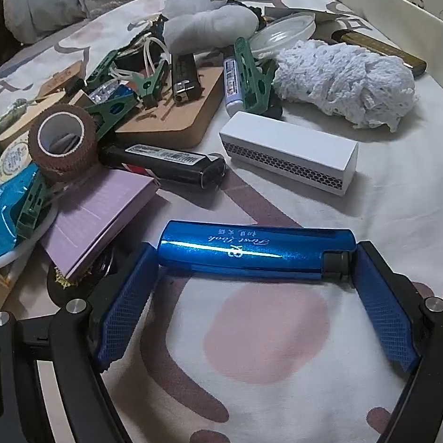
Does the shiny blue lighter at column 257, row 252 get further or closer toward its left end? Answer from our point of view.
further
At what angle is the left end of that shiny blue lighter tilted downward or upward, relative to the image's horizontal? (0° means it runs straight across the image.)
5 deg upward
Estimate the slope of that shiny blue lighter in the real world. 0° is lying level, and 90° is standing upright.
4 deg
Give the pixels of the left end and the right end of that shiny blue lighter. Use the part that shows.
column 157, row 240 and column 357, row 257
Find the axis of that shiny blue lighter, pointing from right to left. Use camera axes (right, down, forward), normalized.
[-0.95, -0.07, 0.32]
